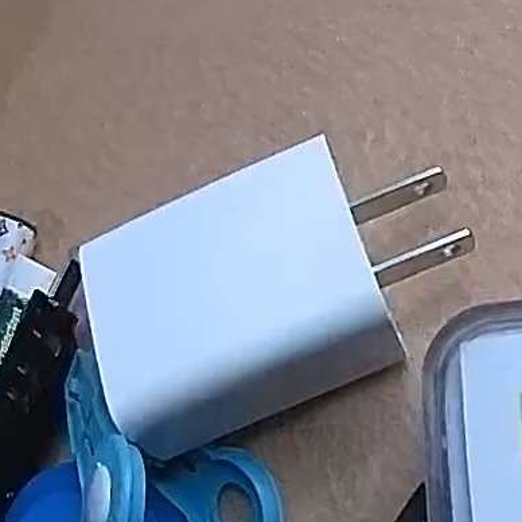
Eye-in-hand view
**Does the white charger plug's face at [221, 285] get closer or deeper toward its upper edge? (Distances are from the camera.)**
Deeper

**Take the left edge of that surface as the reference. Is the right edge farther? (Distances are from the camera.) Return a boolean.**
False

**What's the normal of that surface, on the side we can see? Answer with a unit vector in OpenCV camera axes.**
[-0.33, -0.41, -0.85]

